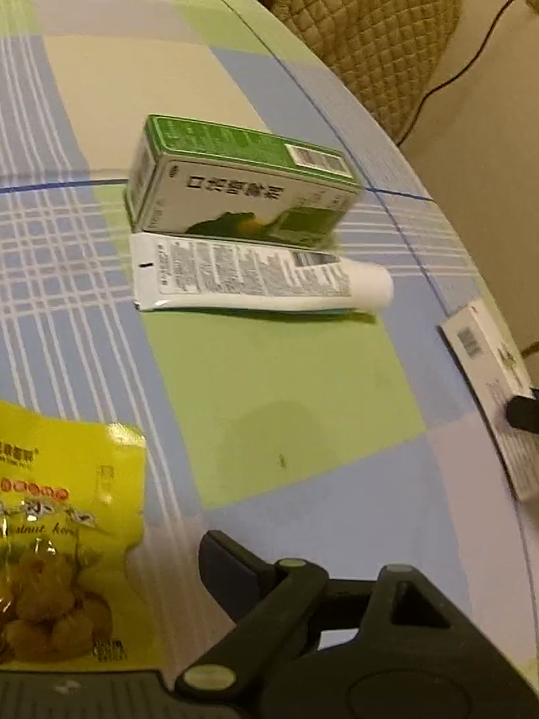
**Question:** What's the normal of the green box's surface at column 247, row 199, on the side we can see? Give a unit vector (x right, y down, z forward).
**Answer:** [0.26, 0.89, -0.37]

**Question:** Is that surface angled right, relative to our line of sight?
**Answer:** yep

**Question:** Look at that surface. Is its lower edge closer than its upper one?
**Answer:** nope

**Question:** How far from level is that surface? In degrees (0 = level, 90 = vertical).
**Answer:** 88 degrees

